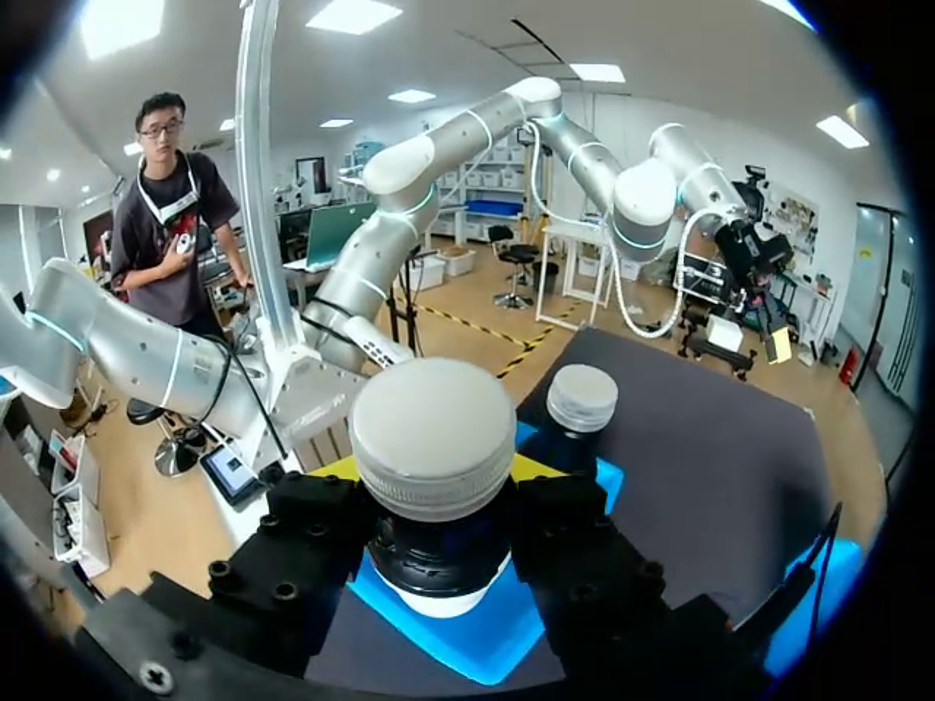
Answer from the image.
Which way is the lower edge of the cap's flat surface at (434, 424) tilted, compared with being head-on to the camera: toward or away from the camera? Toward the camera
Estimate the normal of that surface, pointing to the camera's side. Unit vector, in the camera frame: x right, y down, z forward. x=0.01, y=-0.71, z=-0.71
